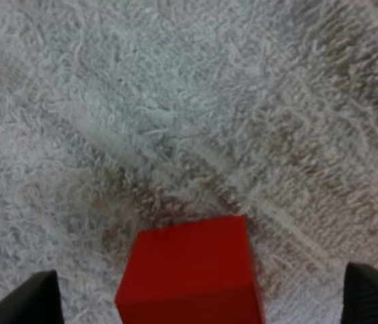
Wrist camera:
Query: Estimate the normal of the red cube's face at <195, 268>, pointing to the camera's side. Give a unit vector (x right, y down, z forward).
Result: (-0.17, -0.92, -0.35)
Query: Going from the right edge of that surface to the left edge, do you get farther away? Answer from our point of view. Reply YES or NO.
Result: YES
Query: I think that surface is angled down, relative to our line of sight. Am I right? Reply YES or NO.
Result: NO
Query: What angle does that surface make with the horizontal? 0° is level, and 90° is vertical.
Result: 87 deg
